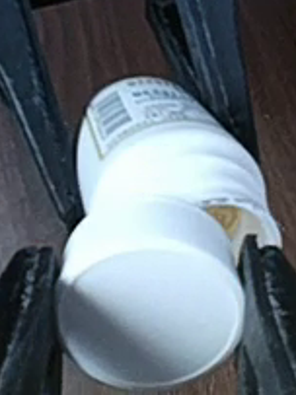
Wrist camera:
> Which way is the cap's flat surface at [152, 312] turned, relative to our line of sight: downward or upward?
Down.
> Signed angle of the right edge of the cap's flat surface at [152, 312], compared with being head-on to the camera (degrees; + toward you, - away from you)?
-3
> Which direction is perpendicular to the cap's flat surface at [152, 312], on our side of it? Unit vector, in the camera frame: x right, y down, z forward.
[0.04, 0.40, -0.91]
